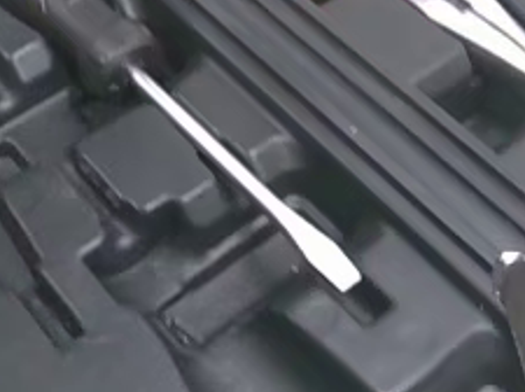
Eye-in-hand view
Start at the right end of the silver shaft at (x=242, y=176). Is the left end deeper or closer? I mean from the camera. Deeper.
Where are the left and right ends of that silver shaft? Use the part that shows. (x=130, y=70) and (x=356, y=285)
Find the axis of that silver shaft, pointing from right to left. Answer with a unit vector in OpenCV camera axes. [-0.67, -0.64, 0.36]
